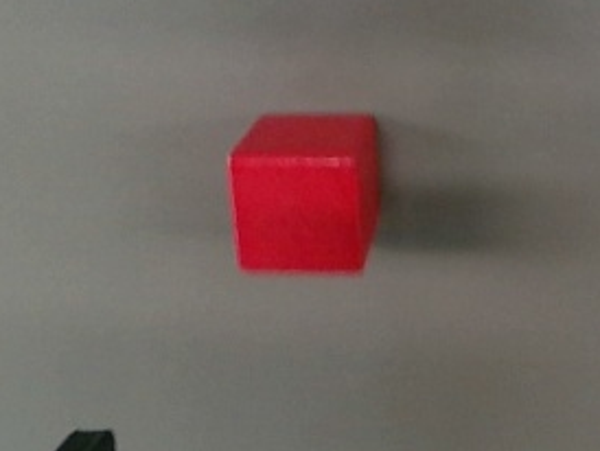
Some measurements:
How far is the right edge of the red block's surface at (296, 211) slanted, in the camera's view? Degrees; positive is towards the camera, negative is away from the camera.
10
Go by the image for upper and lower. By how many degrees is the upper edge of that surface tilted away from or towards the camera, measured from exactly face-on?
28° towards
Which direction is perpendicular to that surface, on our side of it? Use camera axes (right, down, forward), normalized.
x=-0.15, y=0.47, z=-0.87
